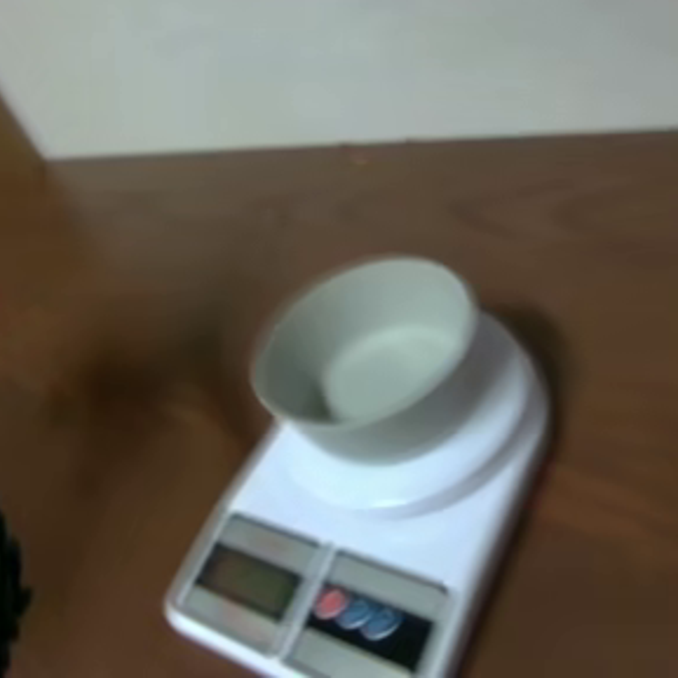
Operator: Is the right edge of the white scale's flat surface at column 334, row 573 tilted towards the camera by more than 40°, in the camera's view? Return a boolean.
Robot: false
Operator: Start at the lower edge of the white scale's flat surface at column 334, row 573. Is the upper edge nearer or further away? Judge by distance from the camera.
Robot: further away
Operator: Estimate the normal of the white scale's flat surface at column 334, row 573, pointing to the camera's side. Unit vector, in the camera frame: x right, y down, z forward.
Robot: (-0.42, -0.62, -0.67)
